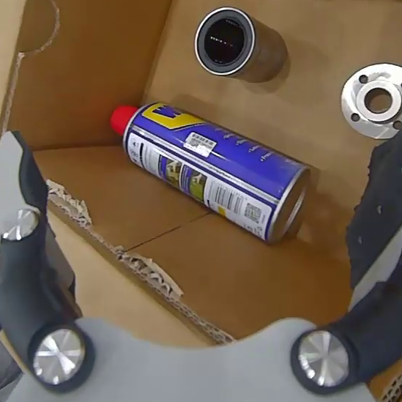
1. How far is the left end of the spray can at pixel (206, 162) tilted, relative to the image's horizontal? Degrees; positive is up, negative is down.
28
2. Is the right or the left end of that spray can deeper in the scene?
The left end
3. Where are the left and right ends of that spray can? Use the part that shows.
(113, 112) and (302, 213)
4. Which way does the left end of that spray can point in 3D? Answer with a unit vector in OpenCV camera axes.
x=-0.79, y=-0.47, z=0.40
